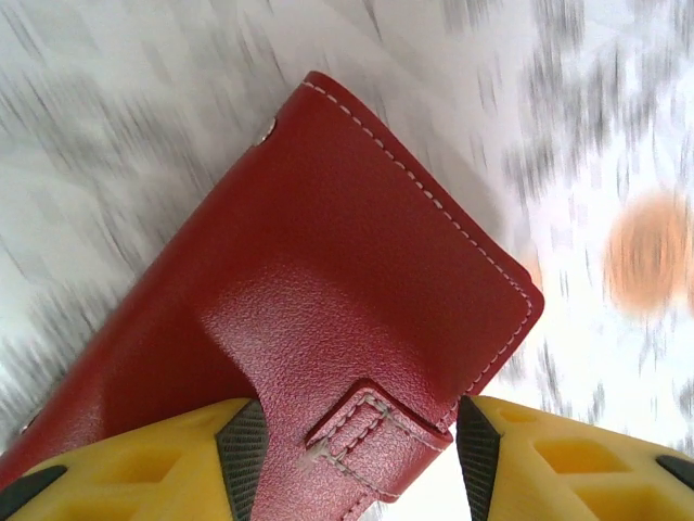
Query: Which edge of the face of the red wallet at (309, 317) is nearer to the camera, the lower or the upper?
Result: upper
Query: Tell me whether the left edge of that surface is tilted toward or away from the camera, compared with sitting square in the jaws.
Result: toward
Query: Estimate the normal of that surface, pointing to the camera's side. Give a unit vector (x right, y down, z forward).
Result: (0.21, 0.17, -0.96)
